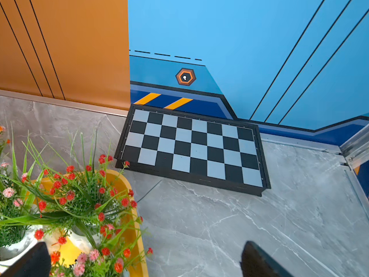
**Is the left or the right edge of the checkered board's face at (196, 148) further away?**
The right edge

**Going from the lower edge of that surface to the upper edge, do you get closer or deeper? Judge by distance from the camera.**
Deeper

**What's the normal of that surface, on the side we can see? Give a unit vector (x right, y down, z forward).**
[0.19, -0.62, -0.76]

